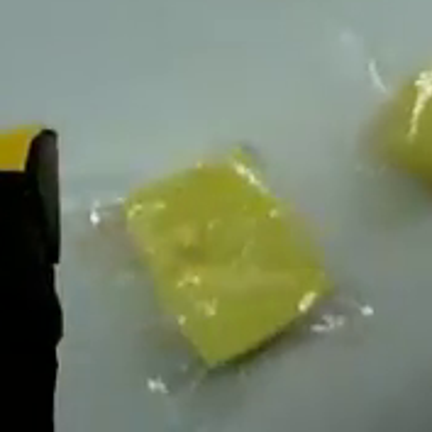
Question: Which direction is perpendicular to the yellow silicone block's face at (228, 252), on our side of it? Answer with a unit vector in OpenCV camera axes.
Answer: x=0.15, y=-0.16, z=-0.97

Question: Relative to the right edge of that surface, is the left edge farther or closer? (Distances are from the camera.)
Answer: closer

